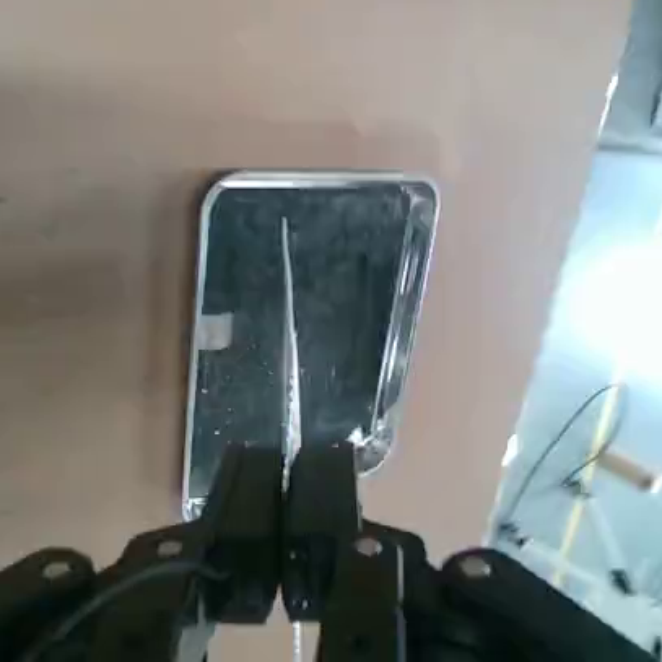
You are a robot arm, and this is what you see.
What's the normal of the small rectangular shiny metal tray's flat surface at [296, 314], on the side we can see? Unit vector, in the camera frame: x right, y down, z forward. x=0.60, y=0.37, z=-0.71
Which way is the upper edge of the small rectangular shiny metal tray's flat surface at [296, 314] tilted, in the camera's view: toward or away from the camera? toward
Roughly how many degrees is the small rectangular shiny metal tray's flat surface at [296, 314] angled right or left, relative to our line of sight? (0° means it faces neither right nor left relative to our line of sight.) 37 degrees right
